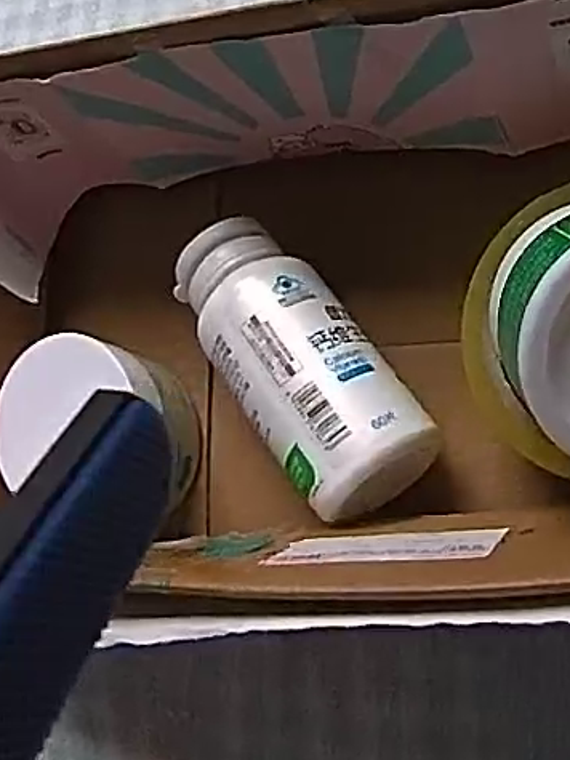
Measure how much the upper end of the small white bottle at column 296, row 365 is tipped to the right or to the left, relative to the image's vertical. 36 degrees to the left.
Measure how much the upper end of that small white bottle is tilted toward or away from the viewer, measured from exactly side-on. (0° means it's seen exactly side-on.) 27 degrees away from the viewer.
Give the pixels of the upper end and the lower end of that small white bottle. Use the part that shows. column 202, row 230 and column 396, row 495
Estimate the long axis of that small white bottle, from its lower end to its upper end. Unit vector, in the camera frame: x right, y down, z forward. x=-0.53, y=-0.73, z=0.43
